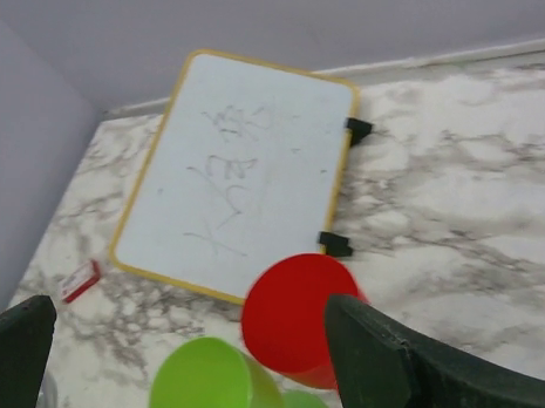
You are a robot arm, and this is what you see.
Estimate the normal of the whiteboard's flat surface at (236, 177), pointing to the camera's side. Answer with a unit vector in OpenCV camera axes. [0.12, -0.45, -0.88]
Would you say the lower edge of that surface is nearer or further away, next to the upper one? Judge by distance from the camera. Nearer
